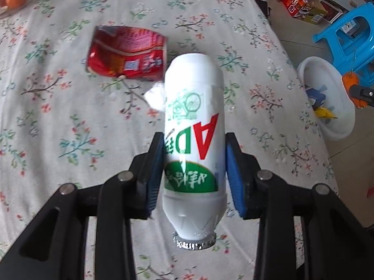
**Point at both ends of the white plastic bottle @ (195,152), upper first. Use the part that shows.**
(193,53) and (196,249)

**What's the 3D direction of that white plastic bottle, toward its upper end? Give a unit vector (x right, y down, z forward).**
(-0.01, -1.00, 0.06)

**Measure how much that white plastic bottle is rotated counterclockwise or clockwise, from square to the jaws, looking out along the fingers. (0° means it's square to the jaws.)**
CCW by 1°.

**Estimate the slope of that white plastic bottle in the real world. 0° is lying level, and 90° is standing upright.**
9°.

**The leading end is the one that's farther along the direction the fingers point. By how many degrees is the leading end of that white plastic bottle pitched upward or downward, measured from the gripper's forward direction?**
Up by 57°.

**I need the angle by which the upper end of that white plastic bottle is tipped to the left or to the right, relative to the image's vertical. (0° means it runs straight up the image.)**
Left by 1°.

